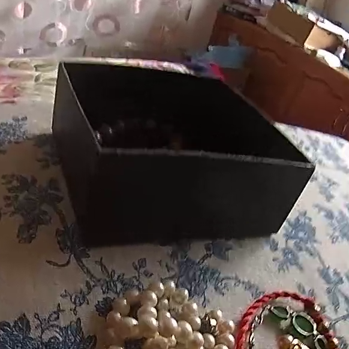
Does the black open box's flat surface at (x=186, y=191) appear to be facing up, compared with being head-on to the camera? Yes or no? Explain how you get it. Normal (right, down, forward): [0.36, 0.58, -0.73]
Result: No
